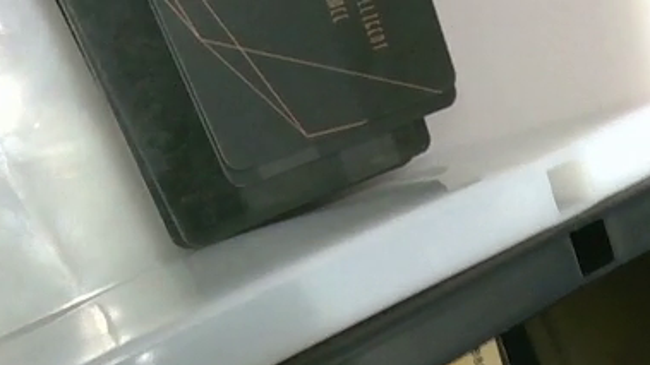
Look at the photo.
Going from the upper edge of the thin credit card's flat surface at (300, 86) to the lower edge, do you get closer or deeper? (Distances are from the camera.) closer
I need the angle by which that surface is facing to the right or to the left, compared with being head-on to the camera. 17 degrees right
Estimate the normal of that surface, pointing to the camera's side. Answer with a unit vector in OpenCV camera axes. x=0.31, y=-0.08, z=-0.95
